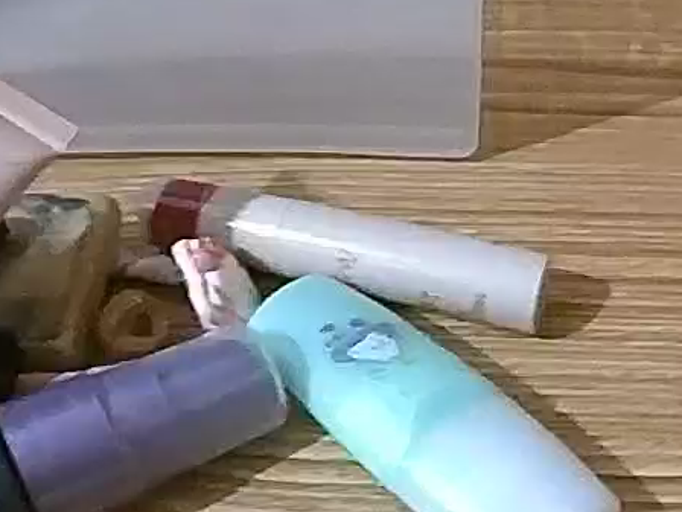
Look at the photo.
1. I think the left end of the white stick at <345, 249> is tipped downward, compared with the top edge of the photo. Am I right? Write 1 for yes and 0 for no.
0
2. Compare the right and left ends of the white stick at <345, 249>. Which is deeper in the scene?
the left end
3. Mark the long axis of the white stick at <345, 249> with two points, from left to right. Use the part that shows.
<142, 200> and <546, 303>
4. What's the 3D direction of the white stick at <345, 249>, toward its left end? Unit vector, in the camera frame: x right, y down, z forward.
[-0.91, -0.23, 0.33]
